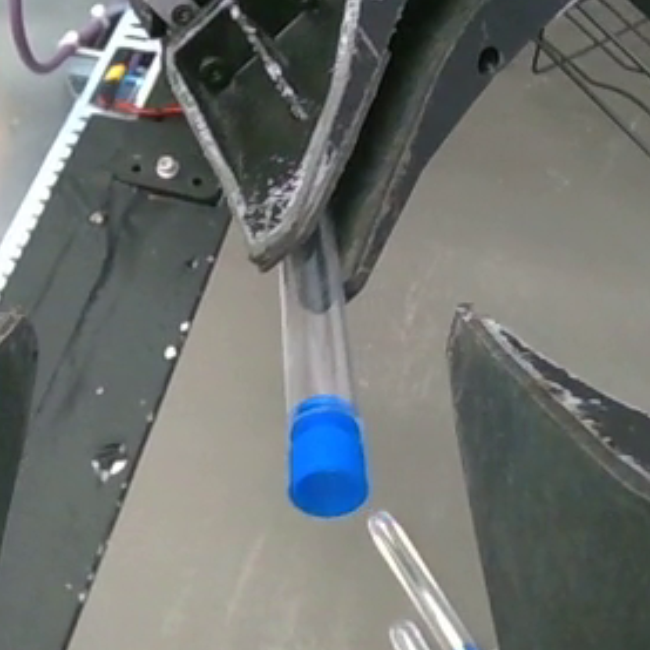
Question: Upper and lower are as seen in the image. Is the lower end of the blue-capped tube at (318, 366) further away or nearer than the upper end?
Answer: Nearer

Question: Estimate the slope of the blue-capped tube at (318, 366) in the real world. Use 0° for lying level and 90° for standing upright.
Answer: 25°

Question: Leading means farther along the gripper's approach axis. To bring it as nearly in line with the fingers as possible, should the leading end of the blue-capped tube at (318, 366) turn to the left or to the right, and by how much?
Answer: Turn it to the left by 1°

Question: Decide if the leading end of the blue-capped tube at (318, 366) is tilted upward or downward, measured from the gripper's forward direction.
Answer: Downward

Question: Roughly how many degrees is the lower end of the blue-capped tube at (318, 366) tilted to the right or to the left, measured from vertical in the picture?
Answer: To the right by 3°

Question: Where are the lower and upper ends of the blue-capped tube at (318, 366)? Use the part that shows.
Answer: (326, 518) and (311, 222)

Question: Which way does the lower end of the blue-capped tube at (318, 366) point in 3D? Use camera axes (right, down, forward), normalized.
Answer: x=0.04, y=0.64, z=-0.77

